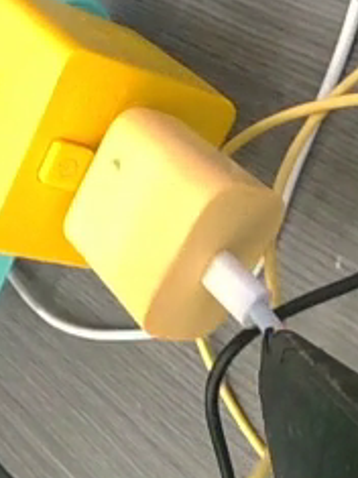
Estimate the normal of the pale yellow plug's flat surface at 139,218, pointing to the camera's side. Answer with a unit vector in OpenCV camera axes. x=-0.66, y=-0.11, z=-0.74
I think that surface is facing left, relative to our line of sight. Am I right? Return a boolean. True
